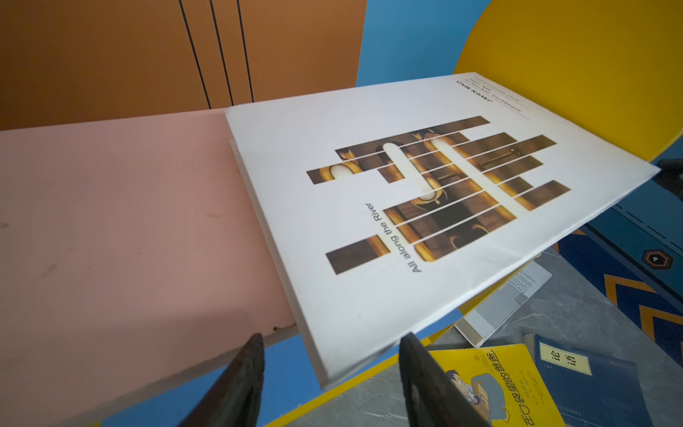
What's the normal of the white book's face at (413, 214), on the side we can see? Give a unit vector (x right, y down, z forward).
[0.12, -0.65, -0.75]
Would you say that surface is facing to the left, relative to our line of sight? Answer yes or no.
No.
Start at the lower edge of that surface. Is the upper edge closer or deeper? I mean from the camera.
Deeper.
